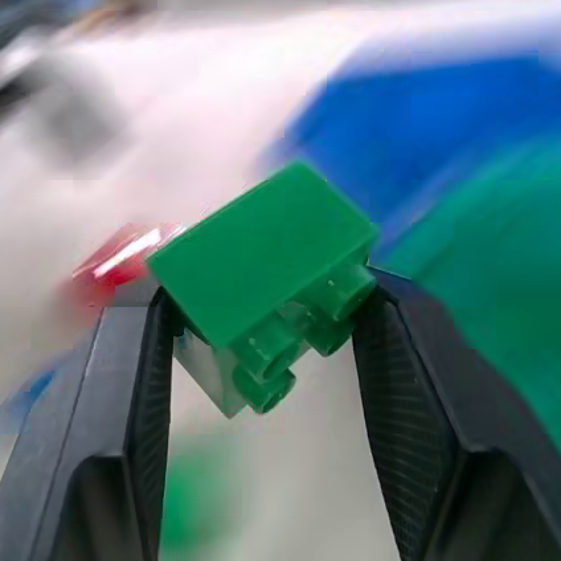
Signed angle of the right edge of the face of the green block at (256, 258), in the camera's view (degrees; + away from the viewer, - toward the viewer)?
-2
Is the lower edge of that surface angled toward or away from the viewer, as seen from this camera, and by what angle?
32° toward
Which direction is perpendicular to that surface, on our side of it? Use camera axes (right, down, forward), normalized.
x=0.01, y=-0.49, z=-0.87
